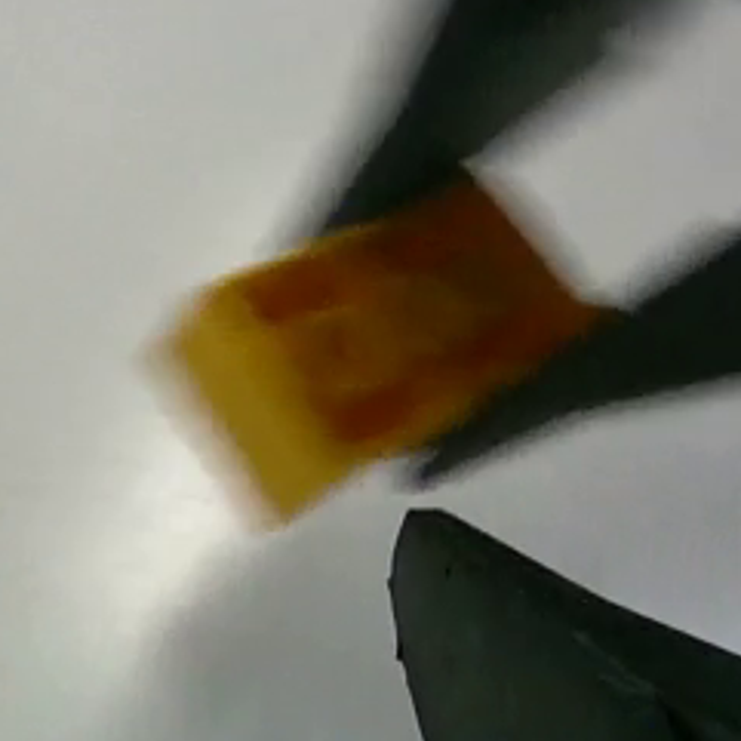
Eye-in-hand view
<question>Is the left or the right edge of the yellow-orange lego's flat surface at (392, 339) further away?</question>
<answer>right</answer>
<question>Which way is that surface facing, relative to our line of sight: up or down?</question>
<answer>up</answer>
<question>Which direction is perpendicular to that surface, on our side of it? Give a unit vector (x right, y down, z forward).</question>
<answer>(0.49, -0.43, -0.76)</answer>
